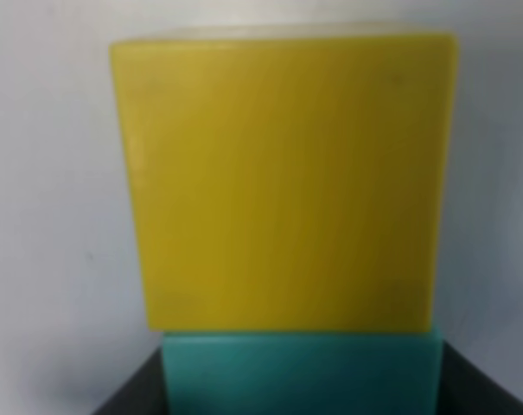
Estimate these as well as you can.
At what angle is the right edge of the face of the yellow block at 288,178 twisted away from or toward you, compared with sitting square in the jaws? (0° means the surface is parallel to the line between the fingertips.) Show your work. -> Normal (right, down, forward): (-0.04, 0.35, -0.93)
Line between the fingertips: (1.00, -0.01, -0.02)
Result: Toward by 1°
